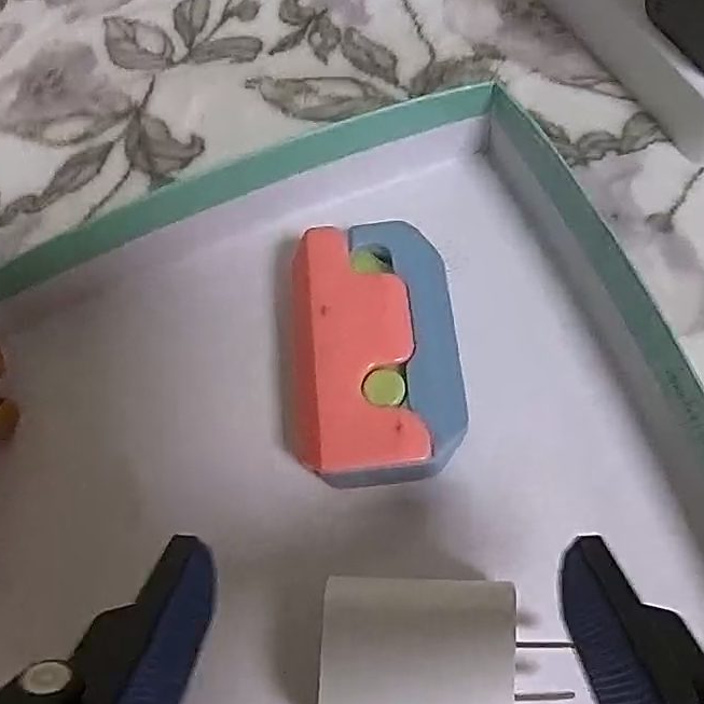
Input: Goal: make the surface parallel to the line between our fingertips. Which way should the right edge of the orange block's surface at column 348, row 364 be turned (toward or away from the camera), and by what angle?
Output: Turn it 2° away from the camera.
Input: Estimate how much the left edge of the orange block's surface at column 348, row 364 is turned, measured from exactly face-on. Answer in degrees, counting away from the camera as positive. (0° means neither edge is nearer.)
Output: 5
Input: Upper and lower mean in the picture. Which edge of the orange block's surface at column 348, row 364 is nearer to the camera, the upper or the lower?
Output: The lower edge.
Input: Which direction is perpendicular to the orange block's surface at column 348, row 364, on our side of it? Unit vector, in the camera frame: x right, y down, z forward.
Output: [-0.07, -0.41, -0.91]
